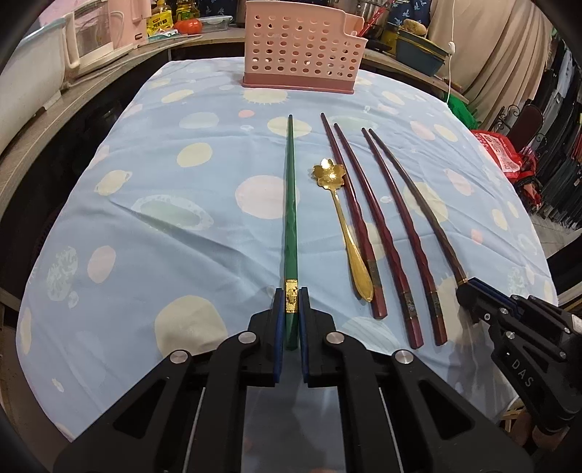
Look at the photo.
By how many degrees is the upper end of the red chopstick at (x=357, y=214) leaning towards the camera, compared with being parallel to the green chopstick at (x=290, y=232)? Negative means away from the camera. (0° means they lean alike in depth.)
3
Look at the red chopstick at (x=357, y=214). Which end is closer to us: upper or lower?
The lower end
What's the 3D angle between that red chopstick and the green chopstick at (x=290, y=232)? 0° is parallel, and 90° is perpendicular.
5°
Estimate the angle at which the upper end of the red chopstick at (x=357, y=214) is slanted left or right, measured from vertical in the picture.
Left by 17°
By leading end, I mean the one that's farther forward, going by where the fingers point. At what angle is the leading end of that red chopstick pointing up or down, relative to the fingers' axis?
Up by 43°
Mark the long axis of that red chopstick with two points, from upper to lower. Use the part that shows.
(x=320, y=113) and (x=382, y=318)
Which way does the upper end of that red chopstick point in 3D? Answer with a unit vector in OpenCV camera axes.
(-0.08, -0.85, 0.51)
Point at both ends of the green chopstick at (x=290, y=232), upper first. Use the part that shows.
(x=289, y=114) and (x=292, y=349)
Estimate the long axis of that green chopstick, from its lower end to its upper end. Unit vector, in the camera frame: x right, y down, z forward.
(-0.01, -0.84, 0.54)
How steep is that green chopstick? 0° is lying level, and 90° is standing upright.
1°
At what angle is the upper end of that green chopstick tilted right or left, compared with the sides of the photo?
Left by 1°
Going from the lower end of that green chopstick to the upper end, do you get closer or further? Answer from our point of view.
Further
